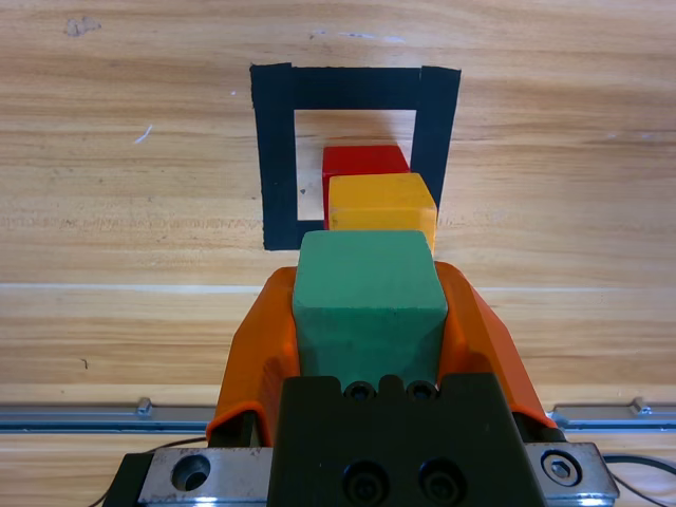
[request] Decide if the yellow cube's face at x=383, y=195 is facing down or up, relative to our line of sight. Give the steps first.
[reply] Normal (right, down, forward): [-0.01, -0.83, -0.56]
Result: Up
